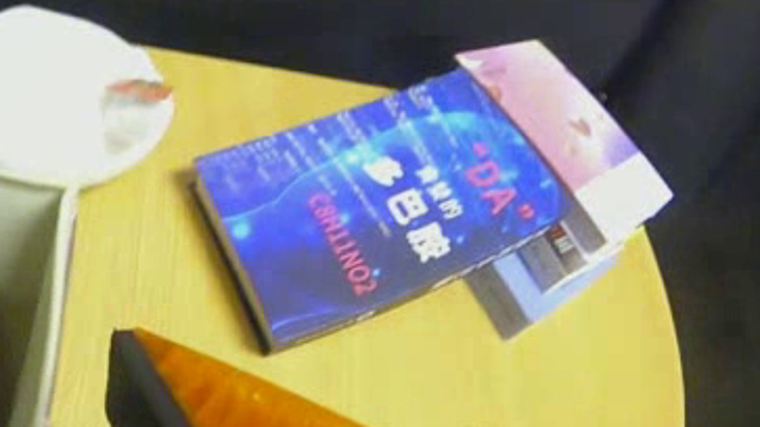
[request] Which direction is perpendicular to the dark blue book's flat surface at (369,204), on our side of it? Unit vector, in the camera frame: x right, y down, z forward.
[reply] (0.26, -0.51, -0.82)
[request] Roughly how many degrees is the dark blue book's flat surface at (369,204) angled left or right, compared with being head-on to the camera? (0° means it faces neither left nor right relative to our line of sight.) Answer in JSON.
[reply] {"direction": "right", "degrees": 17}
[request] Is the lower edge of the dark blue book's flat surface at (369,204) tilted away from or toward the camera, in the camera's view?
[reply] toward
